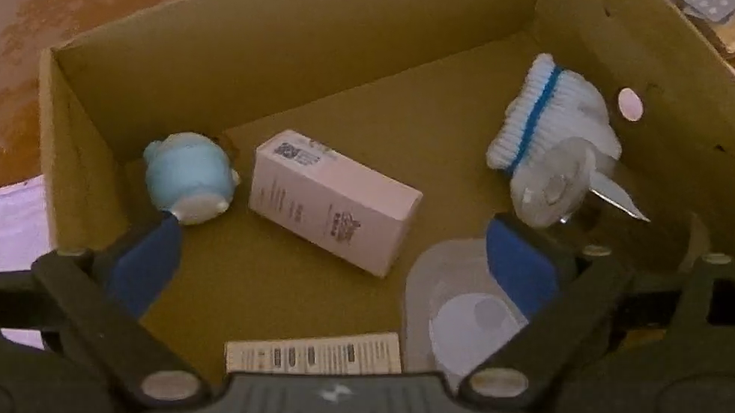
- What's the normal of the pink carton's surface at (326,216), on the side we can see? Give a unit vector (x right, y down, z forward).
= [-0.37, 0.47, -0.80]
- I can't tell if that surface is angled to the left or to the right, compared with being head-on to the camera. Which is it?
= Left.
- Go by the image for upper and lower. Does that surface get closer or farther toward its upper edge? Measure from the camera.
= Closer.
